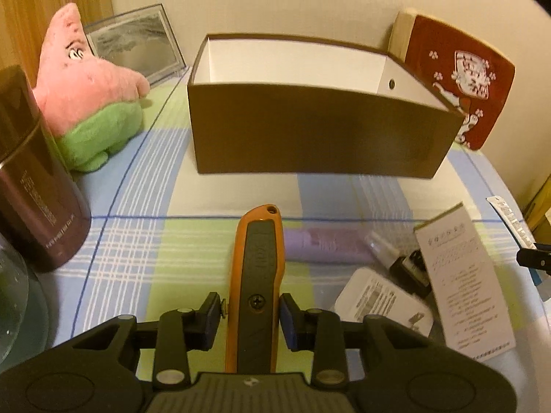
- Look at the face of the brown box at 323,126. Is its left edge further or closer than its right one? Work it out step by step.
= Normal (right, down, forward): x=0.11, y=0.77, z=-0.63
Result: Closer
